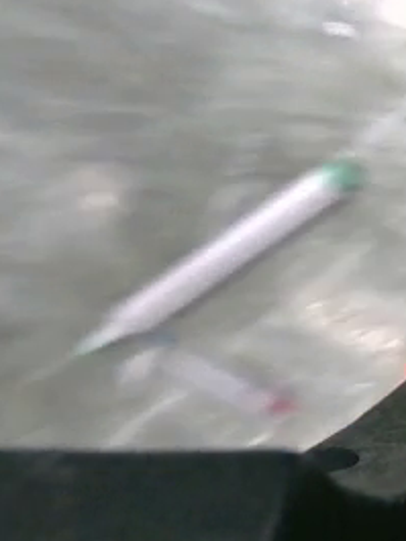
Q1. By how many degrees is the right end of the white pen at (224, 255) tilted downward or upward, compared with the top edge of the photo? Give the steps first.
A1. Ends: right (355, 164); left (77, 357)
Result: Up by 35°

